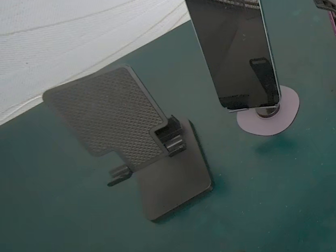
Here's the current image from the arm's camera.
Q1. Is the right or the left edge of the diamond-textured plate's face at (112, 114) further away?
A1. Left.

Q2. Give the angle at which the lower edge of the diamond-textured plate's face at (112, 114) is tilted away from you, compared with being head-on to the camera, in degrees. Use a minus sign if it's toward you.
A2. 14

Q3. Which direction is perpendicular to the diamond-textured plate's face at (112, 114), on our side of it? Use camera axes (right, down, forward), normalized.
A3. x=-0.09, y=0.27, z=-0.96

